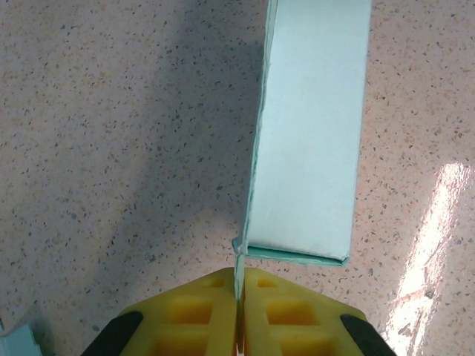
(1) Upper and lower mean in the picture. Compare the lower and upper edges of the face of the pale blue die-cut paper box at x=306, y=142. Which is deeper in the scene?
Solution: upper
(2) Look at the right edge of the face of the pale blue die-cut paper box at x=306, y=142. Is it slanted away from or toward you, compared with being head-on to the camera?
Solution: away
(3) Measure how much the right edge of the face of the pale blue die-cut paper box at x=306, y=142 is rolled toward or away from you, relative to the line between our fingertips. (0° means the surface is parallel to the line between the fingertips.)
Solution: away by 8°
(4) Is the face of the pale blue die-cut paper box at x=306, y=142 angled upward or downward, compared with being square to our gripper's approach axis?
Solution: up
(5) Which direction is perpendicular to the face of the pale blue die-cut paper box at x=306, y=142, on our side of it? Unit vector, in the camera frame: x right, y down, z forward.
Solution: (0.11, -0.13, -0.98)
